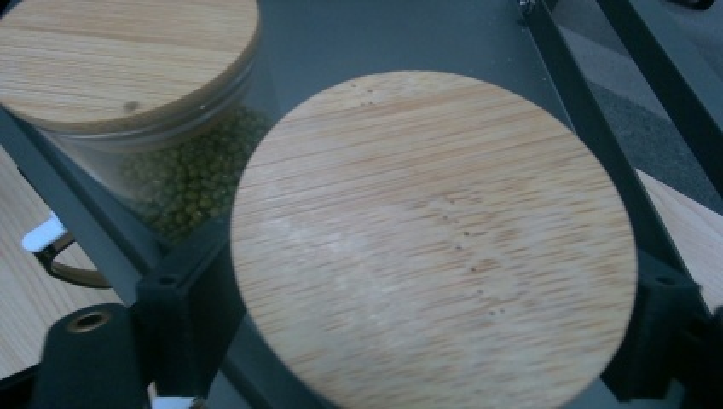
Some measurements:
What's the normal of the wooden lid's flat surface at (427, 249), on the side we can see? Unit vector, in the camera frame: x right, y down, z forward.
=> x=0.00, y=-0.45, z=-0.89
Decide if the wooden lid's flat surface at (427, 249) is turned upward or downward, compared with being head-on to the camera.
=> Upward.
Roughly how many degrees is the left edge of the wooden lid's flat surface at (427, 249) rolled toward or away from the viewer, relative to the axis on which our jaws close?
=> Away from the viewer by 1 deg.
